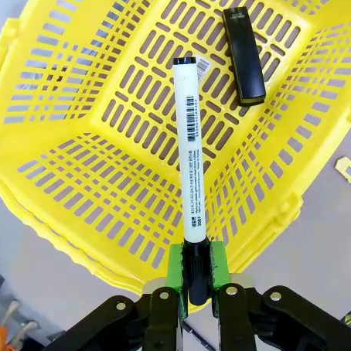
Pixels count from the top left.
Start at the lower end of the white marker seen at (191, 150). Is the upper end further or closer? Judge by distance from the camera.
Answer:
closer
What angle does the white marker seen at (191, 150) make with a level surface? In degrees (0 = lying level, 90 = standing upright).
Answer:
8°
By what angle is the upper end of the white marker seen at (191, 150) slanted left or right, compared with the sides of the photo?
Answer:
3° left
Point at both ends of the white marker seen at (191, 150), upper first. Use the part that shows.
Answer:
(186, 57) and (195, 242)
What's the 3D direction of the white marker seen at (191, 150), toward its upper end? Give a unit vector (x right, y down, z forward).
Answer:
[-0.07, -0.91, -0.42]
